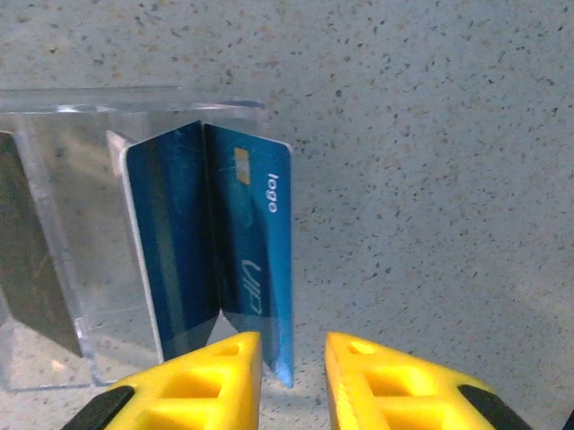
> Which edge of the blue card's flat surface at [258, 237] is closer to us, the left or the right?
the right edge
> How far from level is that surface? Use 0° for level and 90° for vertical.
68 degrees
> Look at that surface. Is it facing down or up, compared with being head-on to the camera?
down
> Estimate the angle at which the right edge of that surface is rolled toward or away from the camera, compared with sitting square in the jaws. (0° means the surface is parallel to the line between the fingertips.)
toward the camera by 53 degrees
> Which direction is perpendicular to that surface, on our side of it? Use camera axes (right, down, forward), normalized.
[-0.80, 0.23, -0.55]
